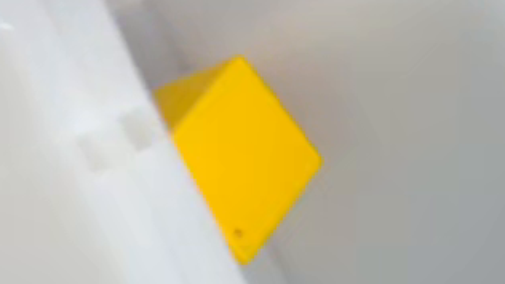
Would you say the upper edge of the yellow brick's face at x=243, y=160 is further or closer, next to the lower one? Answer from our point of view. Further
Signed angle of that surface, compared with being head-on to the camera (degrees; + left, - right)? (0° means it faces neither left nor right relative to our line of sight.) -49
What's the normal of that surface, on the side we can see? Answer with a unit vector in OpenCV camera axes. x=0.73, y=-0.26, z=-0.63
